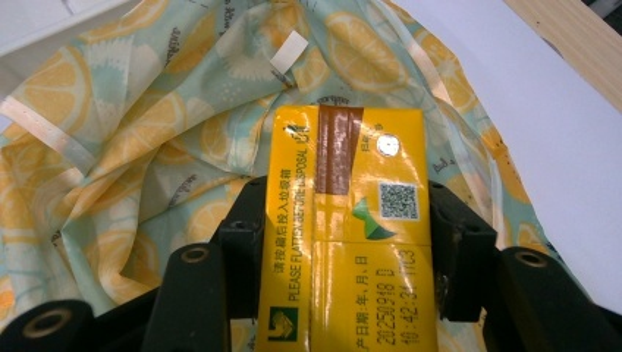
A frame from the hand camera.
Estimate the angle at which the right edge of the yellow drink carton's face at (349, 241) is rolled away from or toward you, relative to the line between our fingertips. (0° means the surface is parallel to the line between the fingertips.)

0 degrees.

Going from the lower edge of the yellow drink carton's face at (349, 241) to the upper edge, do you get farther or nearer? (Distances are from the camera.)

Farther.

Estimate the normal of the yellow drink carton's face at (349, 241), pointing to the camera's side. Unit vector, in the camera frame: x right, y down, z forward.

x=0.01, y=-0.35, z=-0.94

